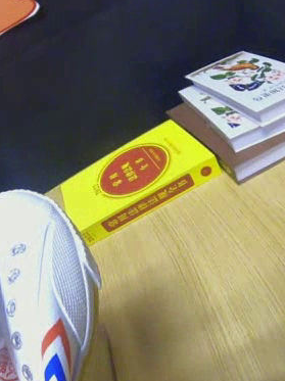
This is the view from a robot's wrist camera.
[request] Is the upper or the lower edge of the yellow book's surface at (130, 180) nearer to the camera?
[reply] Lower
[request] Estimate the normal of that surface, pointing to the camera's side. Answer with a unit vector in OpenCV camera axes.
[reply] (-0.44, -0.68, -0.59)
